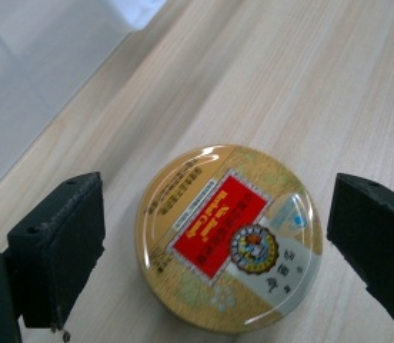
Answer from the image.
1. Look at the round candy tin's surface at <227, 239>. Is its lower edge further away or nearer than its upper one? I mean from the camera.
nearer
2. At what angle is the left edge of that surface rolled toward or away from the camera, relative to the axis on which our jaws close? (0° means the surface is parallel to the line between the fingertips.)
0°
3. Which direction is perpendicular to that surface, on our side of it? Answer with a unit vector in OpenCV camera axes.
[0.02, -0.36, -0.93]
